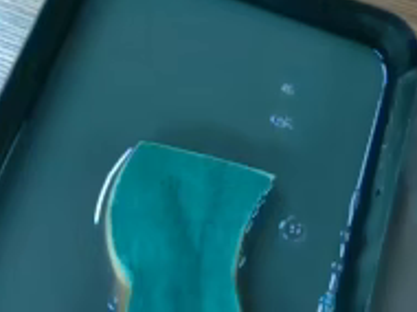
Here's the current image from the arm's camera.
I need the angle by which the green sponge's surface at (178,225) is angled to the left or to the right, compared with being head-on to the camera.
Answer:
10° right
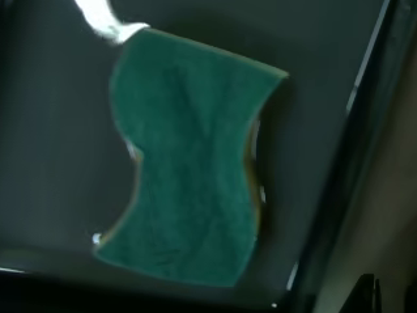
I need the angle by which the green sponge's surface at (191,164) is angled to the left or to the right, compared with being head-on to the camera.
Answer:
8° left
